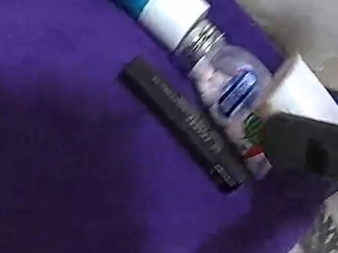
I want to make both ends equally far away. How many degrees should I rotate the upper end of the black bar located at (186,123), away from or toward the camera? turn it away from the camera by 5 deg
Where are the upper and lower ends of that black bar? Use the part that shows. (127,64) and (241,186)
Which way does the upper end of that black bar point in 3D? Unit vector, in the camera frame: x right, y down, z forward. [-0.72, -0.69, -0.05]
